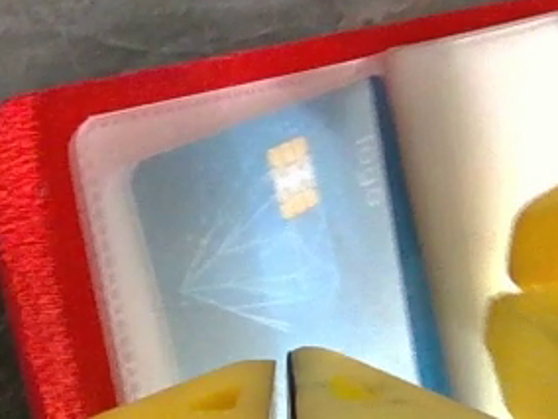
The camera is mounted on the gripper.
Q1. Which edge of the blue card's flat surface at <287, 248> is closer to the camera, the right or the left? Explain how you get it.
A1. Normal (right, down, forward): (0.64, 0.00, -0.76)
Result: The left edge.

